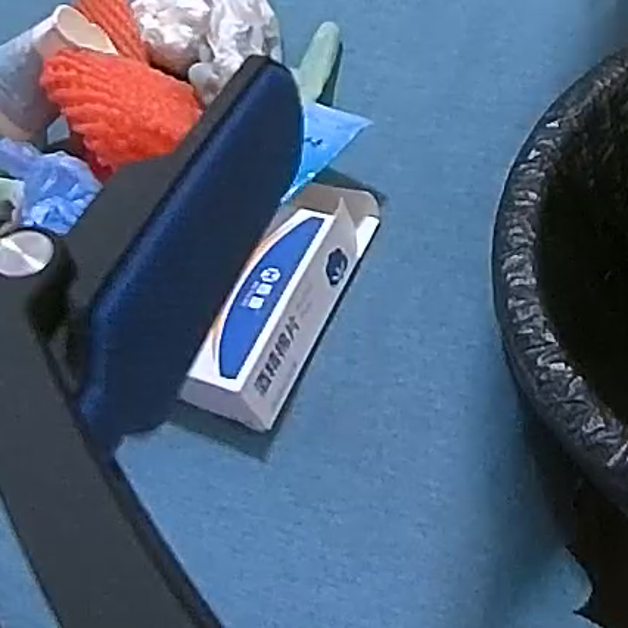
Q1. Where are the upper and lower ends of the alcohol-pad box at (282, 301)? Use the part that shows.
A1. (346, 180) and (220, 422)

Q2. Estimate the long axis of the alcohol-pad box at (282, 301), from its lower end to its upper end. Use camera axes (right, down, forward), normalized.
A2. x=0.39, y=-0.78, z=0.48

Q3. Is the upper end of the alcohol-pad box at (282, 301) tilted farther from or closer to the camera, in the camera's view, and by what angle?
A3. 29° farther from the camera

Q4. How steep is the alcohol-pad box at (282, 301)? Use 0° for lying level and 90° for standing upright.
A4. 1°

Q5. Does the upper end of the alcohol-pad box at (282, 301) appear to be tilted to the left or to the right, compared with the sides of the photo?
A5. to the right

